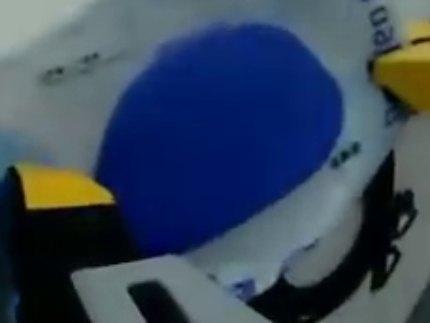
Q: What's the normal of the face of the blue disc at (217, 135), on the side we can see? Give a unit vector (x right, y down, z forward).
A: [0.51, 0.12, -0.85]
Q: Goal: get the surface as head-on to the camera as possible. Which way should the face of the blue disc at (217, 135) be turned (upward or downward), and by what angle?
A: turn it 4° up
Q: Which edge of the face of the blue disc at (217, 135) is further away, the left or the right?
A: right
